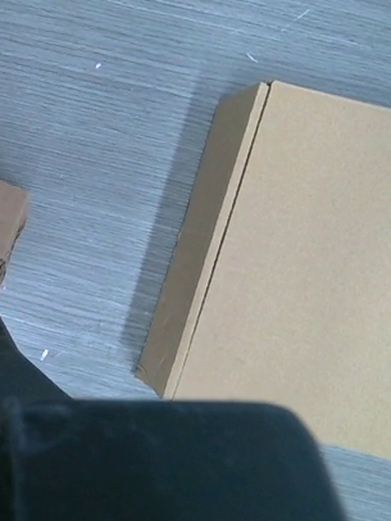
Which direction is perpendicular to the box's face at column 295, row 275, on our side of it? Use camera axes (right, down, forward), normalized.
[0.31, 0.12, -0.94]

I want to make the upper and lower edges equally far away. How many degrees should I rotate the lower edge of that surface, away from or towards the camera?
turn it 10 deg towards the camera

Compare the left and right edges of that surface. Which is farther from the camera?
the right edge

